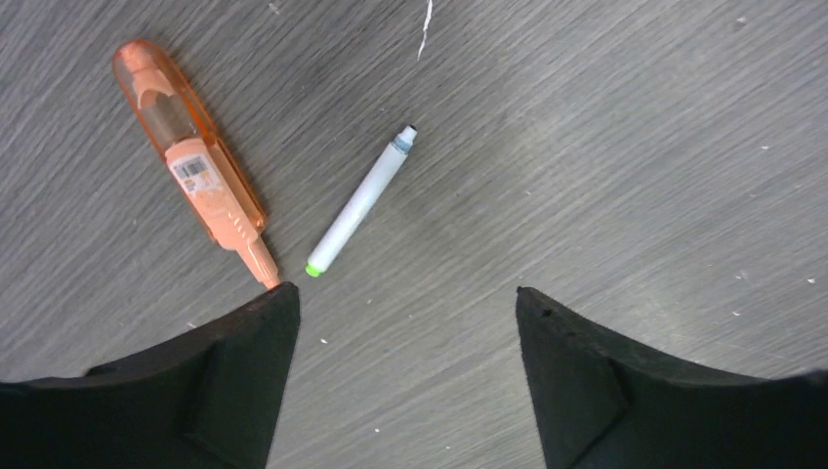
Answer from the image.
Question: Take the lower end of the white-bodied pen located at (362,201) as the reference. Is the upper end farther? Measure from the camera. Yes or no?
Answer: No

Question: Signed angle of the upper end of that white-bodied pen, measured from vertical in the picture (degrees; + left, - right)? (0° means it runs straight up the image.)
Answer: -35

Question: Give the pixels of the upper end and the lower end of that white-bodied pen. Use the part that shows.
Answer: (414,127) and (310,275)

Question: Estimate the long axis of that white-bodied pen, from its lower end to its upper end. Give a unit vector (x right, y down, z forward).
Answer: x=0.58, y=-0.73, z=-0.37

